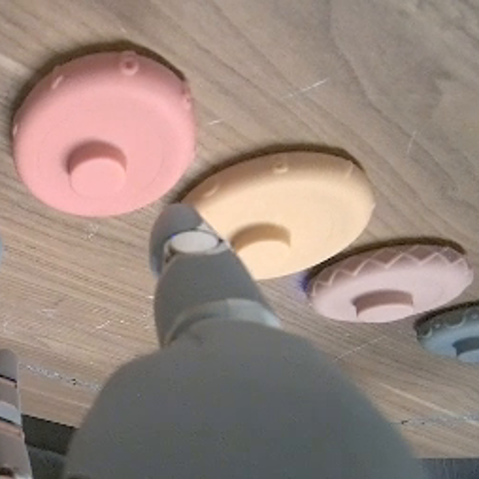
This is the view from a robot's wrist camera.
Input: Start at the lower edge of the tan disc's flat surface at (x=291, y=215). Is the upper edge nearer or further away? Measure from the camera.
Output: nearer
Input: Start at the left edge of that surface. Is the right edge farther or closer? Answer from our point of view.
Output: farther
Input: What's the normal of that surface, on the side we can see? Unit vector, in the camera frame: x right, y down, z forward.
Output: x=0.08, y=0.83, z=-0.55
